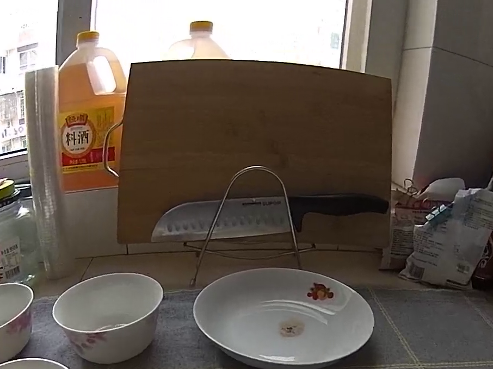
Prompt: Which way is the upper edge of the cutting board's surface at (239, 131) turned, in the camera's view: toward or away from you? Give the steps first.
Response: Normal (right, down, forward): x=0.07, y=-0.16, z=-0.99
Result: Away from me.

